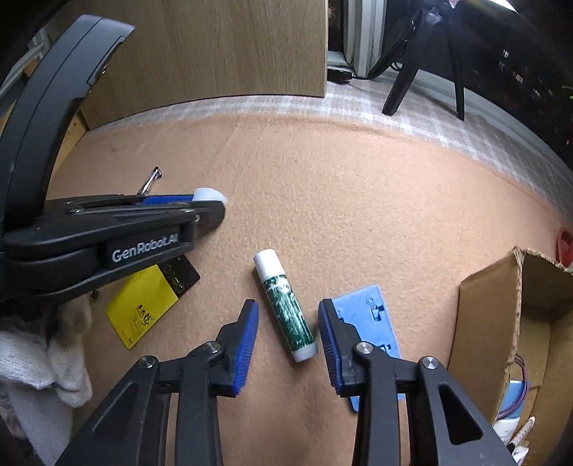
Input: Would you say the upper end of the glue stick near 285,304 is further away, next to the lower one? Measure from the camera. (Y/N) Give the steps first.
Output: Ends: upper 261,250; lower 310,357
Axis, lower to upper (right, down, forward): [-0.41, -0.80, 0.43]
Result: Y
